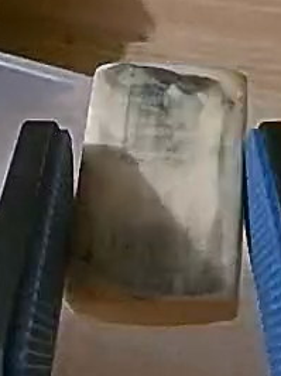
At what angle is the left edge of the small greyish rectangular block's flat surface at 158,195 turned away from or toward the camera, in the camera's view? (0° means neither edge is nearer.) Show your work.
Normal (right, down, forward): [0.02, -0.36, -0.93]
Result: Toward by 3 deg.
